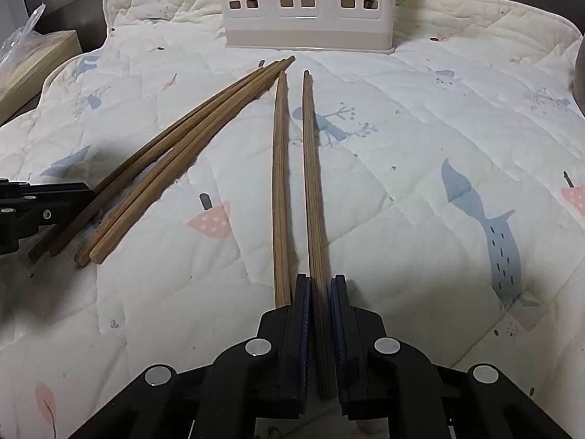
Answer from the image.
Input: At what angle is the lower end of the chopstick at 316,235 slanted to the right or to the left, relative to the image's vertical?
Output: 4° right
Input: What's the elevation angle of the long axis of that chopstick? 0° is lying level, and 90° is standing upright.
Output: 1°
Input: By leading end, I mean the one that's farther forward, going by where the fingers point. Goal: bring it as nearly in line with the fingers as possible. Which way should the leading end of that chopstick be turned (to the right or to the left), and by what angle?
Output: turn it 3° right
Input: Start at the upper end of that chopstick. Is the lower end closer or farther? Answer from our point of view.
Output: closer
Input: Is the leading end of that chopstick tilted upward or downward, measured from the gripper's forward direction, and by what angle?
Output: 33° up
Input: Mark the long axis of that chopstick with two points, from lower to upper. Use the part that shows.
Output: 327,398 and 306,70
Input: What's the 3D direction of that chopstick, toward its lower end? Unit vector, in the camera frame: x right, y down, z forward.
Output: x=0.00, y=0.77, z=-0.64
